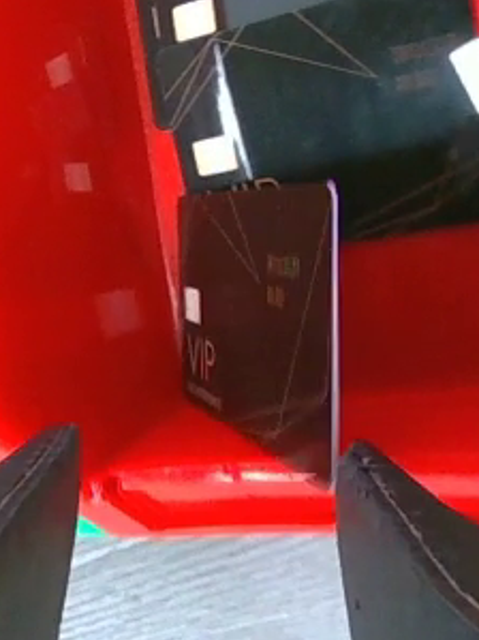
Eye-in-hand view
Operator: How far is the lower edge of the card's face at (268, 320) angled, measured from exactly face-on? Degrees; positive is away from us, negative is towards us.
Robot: -3
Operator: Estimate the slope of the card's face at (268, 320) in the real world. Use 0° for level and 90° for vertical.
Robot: 30°
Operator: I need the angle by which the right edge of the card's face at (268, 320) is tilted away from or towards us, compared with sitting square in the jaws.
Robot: 57° towards us
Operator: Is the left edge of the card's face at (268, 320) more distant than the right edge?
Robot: yes
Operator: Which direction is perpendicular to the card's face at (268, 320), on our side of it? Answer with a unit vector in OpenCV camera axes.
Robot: (-0.83, -0.03, -0.56)
